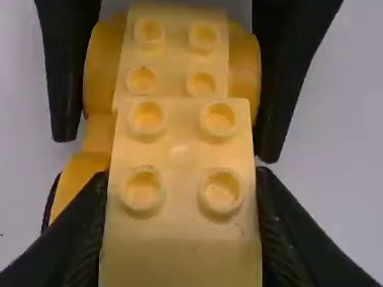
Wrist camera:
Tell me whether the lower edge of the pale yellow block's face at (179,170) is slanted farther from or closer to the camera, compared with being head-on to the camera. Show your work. Normal (right, down, forward): (0.04, -0.38, -0.92)
Result: closer
